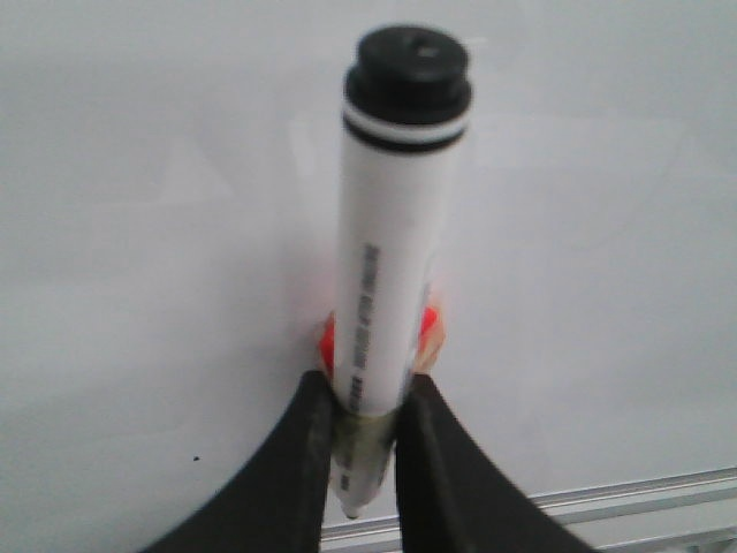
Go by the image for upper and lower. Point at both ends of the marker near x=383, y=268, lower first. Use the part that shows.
x=355, y=517 and x=411, y=26

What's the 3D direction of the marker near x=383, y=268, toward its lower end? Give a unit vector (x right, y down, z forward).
(-0.06, 0.71, 0.70)

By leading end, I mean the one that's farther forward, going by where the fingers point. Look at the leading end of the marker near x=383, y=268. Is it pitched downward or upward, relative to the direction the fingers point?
Down

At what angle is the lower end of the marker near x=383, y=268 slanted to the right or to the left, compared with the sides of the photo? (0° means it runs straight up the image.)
7 degrees left

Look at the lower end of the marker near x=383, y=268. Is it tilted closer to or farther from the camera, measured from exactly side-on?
Farther

